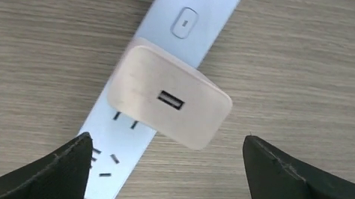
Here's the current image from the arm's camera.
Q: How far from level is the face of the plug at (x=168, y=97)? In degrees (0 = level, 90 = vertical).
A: 10 deg
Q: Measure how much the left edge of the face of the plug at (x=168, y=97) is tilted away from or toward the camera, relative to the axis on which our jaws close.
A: 2 deg away from the camera
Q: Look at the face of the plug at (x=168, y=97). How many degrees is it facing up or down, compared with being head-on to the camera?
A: 13 deg down
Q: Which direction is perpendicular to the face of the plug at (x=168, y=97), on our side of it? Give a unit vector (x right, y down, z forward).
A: (-0.02, 0.23, -0.97)
